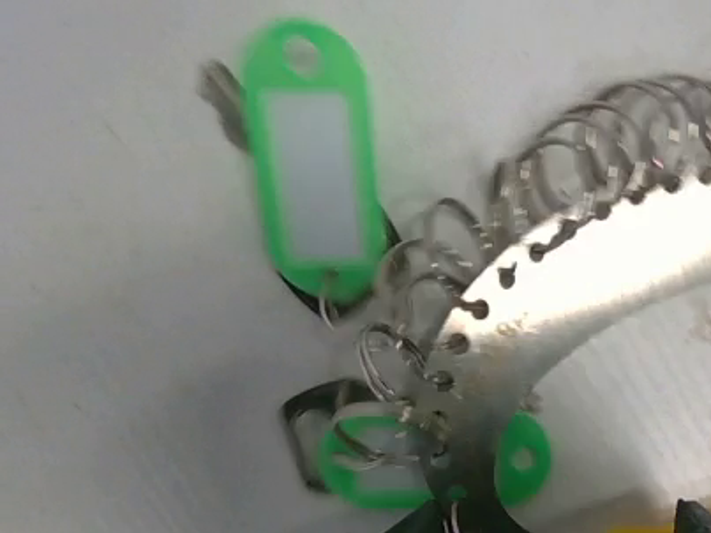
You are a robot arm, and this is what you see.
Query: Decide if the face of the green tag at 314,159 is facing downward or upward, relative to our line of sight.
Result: Up.
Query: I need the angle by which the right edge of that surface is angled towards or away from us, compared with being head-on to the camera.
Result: Towards by 8°.
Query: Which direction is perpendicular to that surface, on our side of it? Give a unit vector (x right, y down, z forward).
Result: x=-0.09, y=-0.08, z=-0.99
